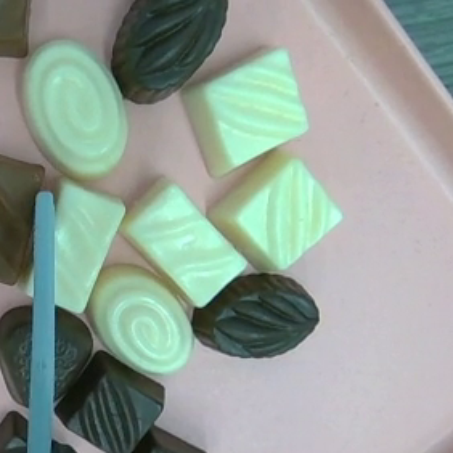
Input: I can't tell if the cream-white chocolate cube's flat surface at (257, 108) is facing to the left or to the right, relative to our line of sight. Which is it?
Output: right
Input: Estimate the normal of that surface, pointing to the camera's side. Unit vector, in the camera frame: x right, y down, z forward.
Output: (0.30, 0.10, -0.95)
